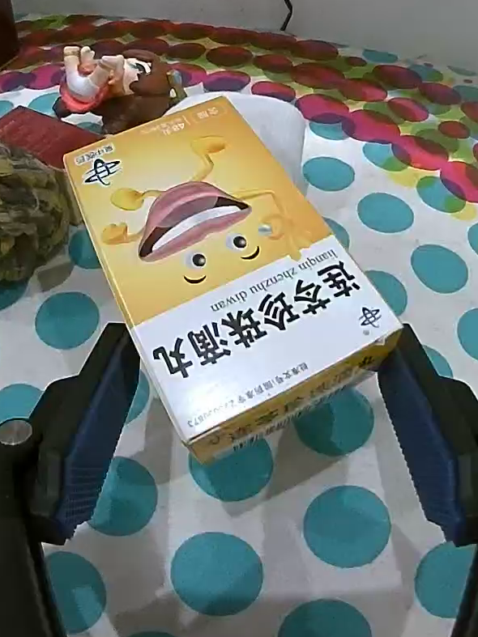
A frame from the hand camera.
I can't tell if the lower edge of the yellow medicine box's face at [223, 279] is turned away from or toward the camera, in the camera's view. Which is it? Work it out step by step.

Normal (right, down, forward): (-0.06, -0.40, -0.91)
Result: Toward the camera

